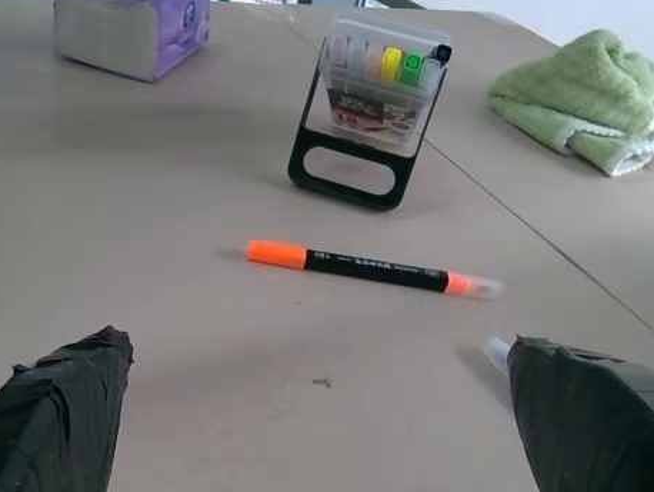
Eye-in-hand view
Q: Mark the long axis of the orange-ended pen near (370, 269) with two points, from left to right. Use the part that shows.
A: (248, 248) and (501, 291)
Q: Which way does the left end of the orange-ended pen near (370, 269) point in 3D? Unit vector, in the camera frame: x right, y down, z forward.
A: x=-0.97, y=-0.17, z=-0.15
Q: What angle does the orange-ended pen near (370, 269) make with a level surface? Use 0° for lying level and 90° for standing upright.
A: 1 degree
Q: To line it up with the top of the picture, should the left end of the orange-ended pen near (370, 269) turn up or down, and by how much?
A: Turn it down by 10 degrees
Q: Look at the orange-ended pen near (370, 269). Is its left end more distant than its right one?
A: No
